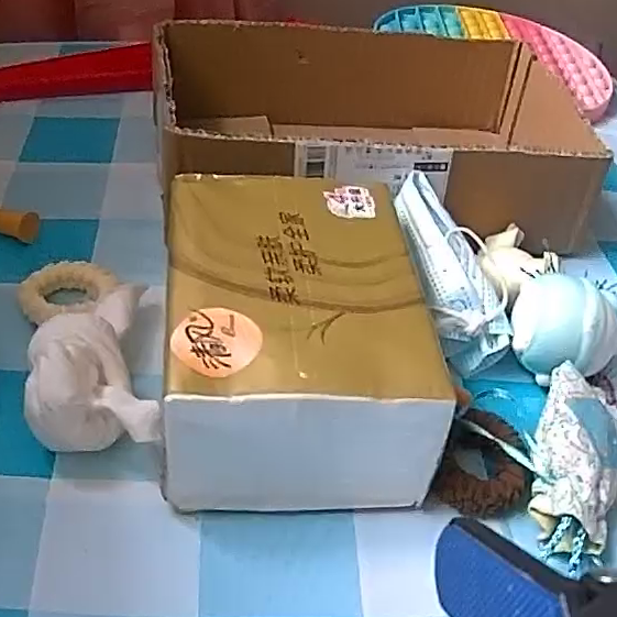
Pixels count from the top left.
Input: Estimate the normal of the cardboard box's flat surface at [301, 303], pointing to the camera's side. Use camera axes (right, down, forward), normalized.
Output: x=0.12, y=-0.75, z=-0.65
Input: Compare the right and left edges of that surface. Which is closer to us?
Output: left
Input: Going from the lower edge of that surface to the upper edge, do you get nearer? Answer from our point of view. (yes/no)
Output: no
